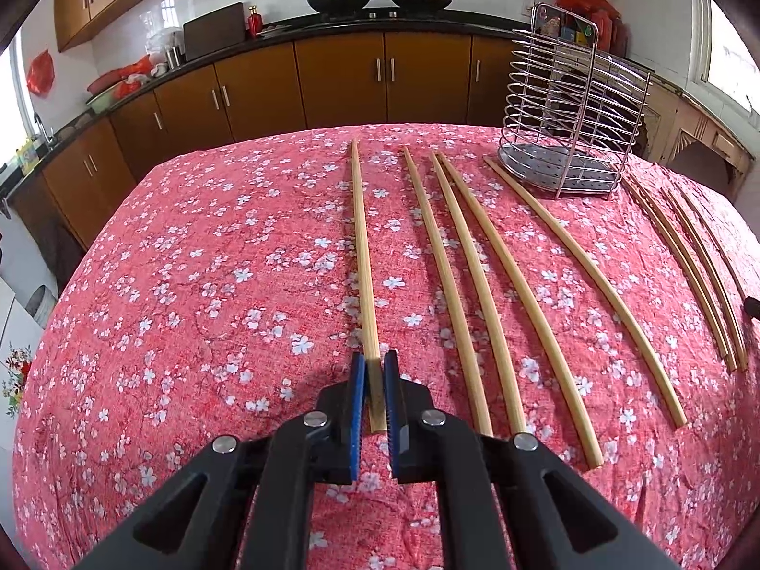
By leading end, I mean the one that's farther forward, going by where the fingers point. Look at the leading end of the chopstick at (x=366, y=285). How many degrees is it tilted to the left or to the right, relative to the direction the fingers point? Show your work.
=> Ends: upper (x=353, y=139); lower (x=379, y=432)
Axis, lower to upper (right, down, forward): [-0.10, -0.77, 0.63]
Fingers: [-0.03, -0.26, 0.97]
Result: 6 degrees to the left.
